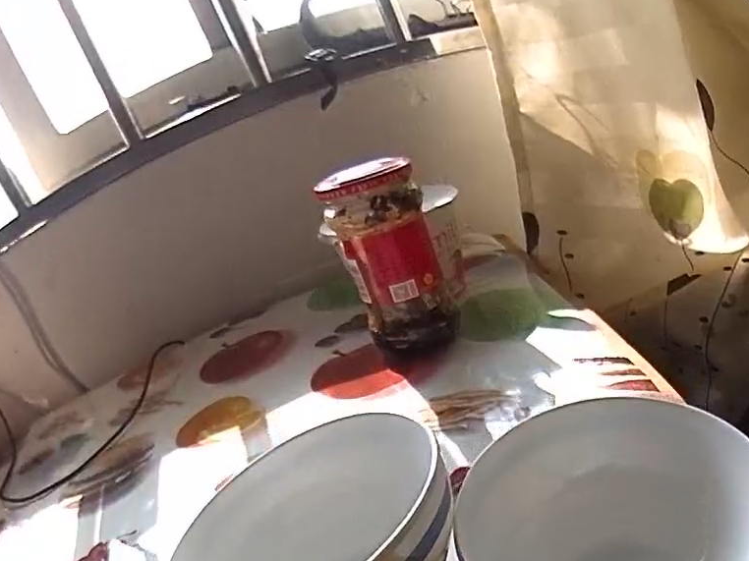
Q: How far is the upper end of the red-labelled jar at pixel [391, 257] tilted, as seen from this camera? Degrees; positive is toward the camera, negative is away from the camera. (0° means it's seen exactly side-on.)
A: 17
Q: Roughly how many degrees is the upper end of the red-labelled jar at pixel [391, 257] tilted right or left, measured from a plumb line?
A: Right by 1°.
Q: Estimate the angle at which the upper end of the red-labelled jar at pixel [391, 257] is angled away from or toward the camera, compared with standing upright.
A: Away by 1°.
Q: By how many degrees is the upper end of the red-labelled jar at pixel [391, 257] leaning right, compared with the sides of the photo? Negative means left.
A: -19
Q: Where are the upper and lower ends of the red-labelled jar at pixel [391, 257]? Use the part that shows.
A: [358, 164] and [422, 351]
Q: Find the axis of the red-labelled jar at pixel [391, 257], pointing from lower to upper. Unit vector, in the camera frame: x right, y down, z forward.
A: x=-0.31, y=-0.90, z=-0.31
